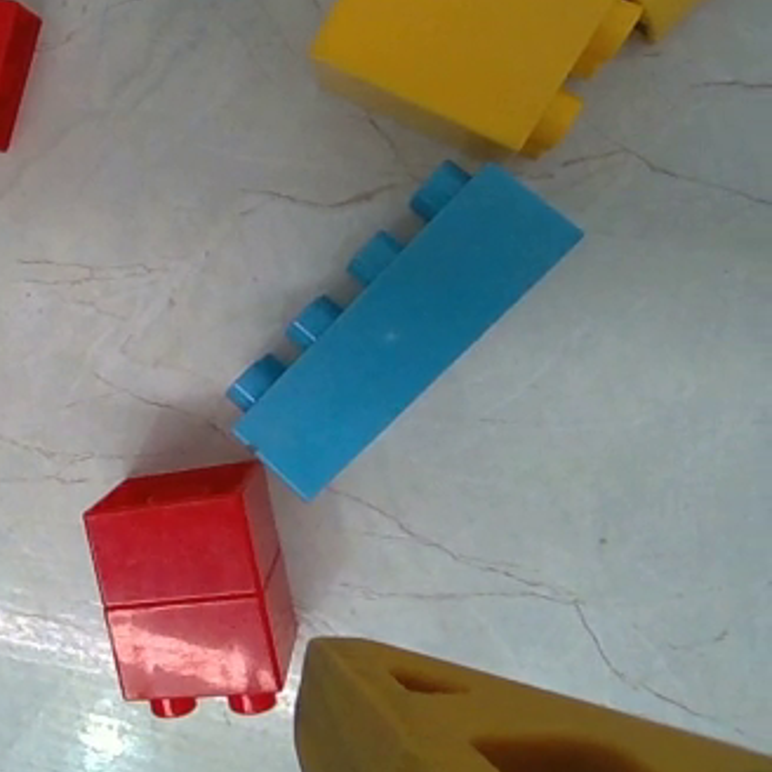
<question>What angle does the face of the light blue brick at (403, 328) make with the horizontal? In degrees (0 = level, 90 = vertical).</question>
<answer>1 degree</answer>
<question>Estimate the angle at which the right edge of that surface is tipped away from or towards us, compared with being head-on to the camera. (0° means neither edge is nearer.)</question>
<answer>Away by 1 degree</answer>
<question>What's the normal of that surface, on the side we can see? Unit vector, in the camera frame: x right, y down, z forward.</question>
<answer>x=0.01, y=0.13, z=-0.99</answer>
